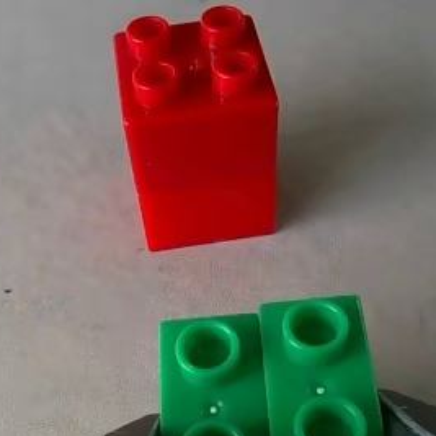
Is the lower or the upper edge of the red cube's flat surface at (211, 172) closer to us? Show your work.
Normal (right, down, forward): [0.10, 0.70, -0.70]
Result: Upper
